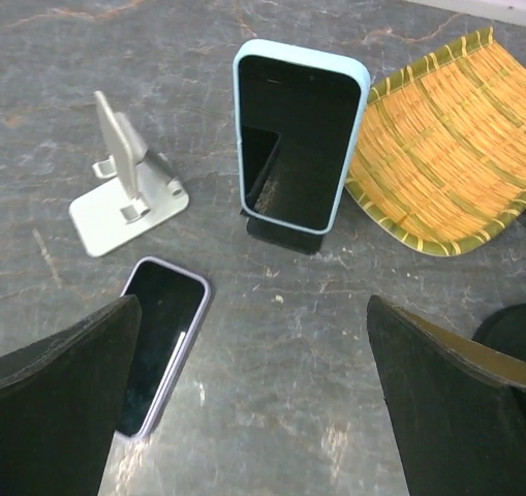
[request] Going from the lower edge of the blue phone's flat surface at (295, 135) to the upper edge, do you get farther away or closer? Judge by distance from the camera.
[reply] closer
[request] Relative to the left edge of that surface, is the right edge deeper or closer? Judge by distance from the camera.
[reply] closer
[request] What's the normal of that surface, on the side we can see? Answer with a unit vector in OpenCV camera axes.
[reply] x=-0.34, y=0.81, z=-0.47
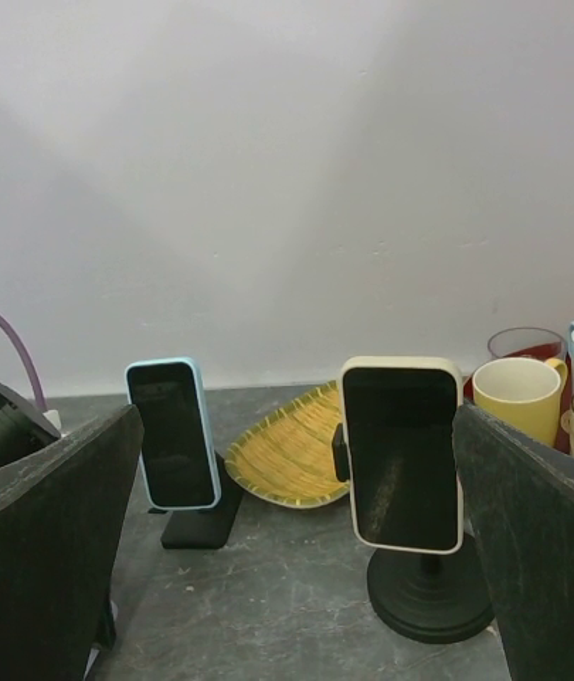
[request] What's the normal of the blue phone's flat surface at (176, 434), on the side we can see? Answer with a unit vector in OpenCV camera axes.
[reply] x=-0.23, y=0.23, z=-0.95
